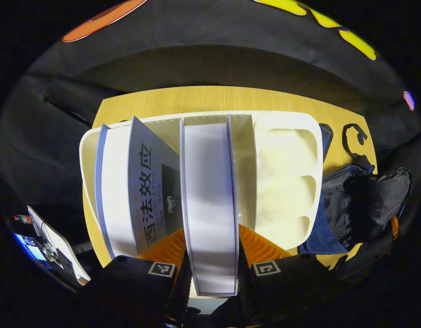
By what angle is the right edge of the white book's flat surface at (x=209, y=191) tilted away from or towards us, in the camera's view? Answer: 3 deg towards.
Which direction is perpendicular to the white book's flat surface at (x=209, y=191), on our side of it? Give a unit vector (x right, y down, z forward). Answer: [-0.04, -0.14, -0.99]
